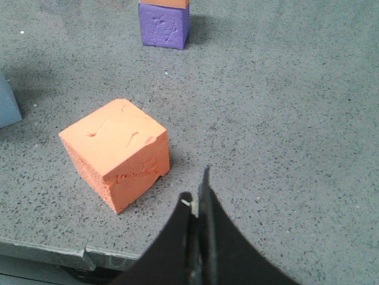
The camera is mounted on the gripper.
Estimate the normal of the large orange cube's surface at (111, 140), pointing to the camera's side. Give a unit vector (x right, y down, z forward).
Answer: [0.01, -0.63, -0.77]
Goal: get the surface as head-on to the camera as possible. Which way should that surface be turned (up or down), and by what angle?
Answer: turn it 41 degrees down
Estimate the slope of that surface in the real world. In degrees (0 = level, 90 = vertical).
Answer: 0 degrees
